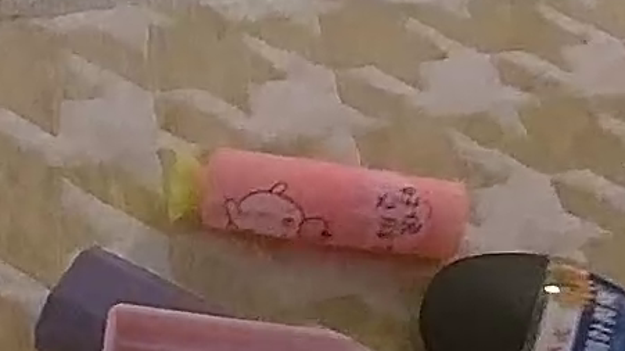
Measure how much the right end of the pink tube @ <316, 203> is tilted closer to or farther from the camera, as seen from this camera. 2° farther
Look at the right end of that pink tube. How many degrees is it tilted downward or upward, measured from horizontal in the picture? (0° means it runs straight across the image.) 9° down
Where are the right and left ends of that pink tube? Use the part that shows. <466, 227> and <167, 180>
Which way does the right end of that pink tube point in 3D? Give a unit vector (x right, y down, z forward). (0.99, 0.15, 0.02)
